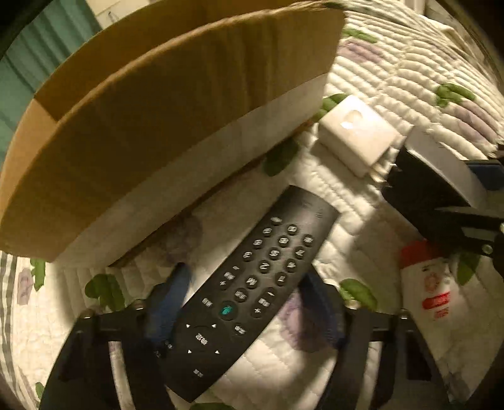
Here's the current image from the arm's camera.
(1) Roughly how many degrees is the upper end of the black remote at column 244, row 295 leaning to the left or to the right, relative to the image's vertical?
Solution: 36° right
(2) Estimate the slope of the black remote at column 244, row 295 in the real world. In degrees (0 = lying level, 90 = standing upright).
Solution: 11°
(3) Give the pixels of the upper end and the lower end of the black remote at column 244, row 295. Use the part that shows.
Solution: column 312, row 191 and column 167, row 387
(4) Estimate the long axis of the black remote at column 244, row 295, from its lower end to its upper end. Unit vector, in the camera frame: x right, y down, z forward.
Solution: x=0.56, y=-0.70, z=0.45
